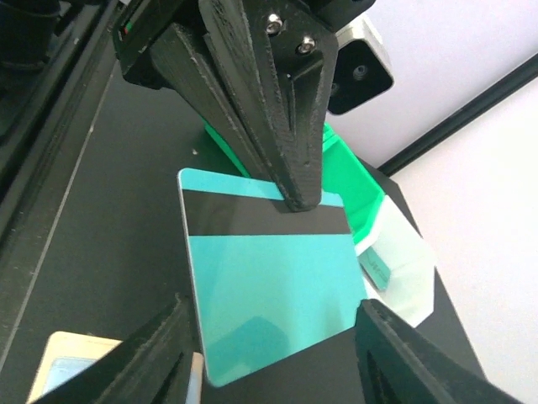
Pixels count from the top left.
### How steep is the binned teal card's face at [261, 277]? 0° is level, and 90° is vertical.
13 deg

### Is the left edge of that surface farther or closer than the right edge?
closer

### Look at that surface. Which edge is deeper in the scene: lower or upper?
the upper edge

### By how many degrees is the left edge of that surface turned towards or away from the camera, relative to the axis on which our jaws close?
45 deg towards the camera

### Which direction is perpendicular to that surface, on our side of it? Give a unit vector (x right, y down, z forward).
(0.69, -0.34, -0.64)

